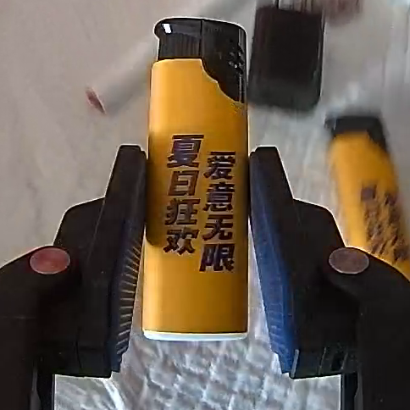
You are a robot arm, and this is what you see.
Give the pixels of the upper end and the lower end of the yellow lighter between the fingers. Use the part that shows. (196, 18) and (196, 340)
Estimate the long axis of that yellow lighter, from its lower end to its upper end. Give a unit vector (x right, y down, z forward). (0.00, -0.99, 0.14)
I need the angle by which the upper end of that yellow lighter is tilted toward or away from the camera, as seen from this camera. 12° away.
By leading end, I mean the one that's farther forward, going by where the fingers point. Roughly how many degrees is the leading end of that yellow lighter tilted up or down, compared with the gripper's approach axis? 49° up.
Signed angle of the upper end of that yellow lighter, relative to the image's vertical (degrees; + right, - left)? 0
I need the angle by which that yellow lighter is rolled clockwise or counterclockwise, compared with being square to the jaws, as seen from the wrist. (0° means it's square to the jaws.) 0°.
